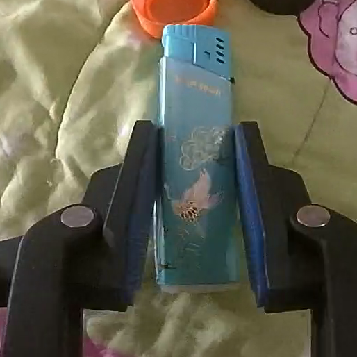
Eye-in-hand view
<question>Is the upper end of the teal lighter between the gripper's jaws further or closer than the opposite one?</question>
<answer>Further</answer>
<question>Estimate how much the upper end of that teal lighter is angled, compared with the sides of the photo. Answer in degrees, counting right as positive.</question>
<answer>0</answer>
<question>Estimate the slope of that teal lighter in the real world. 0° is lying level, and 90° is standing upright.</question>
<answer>0 degrees</answer>
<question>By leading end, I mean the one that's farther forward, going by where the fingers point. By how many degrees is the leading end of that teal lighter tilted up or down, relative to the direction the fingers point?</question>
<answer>42 degrees up</answer>
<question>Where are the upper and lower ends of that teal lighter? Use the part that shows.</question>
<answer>(196, 24) and (197, 290)</answer>
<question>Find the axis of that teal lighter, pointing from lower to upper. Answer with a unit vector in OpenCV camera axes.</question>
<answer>x=0.01, y=-0.98, z=0.21</answer>
